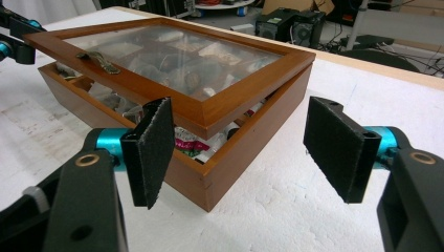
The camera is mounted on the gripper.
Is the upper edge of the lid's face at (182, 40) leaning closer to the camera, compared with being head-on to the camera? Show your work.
Normal (right, down, forward): [0.08, -0.84, -0.54]
Result: nope
